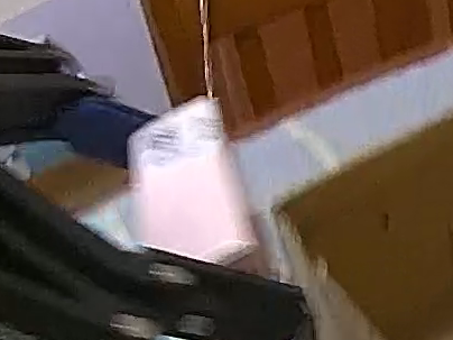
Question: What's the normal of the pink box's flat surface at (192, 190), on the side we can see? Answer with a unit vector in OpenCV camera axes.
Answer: x=-0.35, y=-0.78, z=-0.51

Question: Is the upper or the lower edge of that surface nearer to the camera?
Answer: lower

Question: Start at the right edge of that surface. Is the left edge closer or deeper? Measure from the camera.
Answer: deeper

